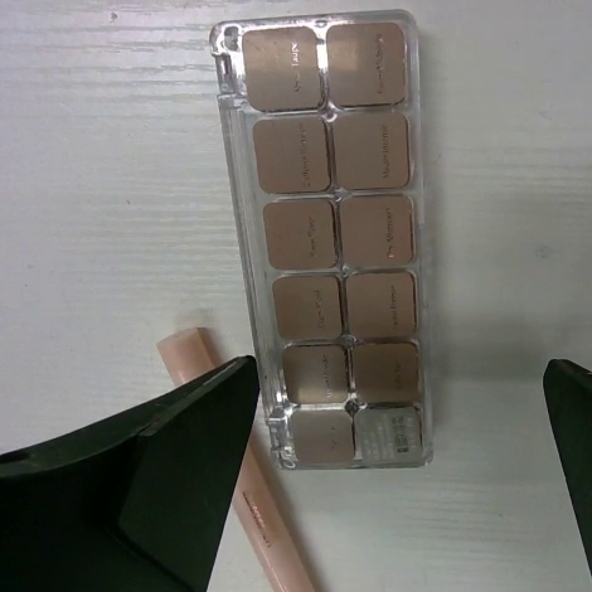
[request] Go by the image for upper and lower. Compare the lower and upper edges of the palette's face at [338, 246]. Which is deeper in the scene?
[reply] Lower.
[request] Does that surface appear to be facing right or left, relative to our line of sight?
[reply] Left.
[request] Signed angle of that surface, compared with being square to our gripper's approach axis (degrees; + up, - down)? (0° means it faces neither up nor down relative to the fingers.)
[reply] 31
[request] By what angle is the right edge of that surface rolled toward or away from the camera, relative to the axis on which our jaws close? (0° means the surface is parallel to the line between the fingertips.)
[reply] Toward by 3°.
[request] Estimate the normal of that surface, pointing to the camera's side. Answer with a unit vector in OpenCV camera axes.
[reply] x=-0.26, y=0.30, z=-0.92
